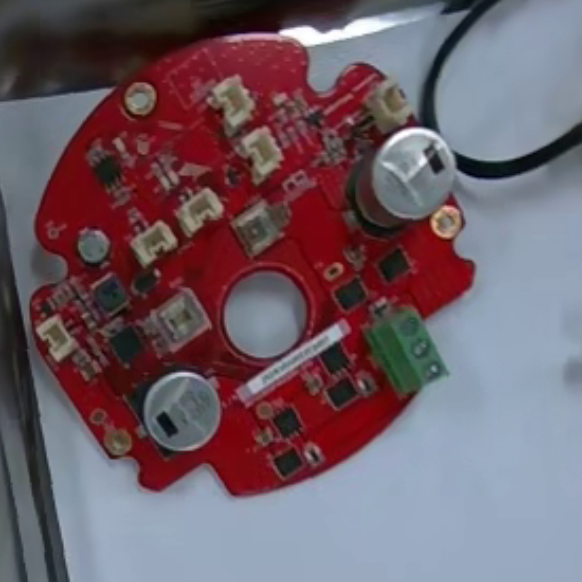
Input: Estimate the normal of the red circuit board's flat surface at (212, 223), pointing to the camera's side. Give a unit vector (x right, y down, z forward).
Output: x=0.19, y=-0.05, z=-0.98
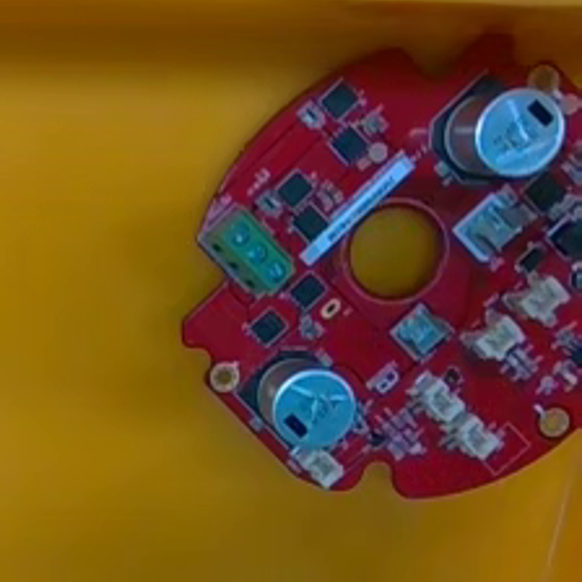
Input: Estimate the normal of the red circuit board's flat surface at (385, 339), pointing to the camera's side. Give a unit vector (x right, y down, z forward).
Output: x=0.24, y=0.12, z=-0.96
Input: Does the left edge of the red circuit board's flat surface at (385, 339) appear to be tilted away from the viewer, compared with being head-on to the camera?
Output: no
